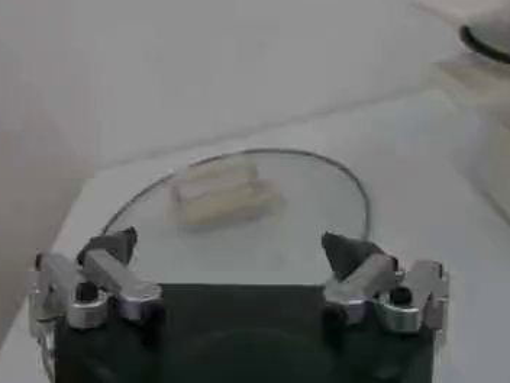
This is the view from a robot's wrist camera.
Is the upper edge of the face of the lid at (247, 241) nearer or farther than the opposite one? Farther.
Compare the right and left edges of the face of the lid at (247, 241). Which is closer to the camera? The right edge.
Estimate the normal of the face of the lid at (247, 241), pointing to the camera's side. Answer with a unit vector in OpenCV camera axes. (-0.24, -0.80, -0.55)
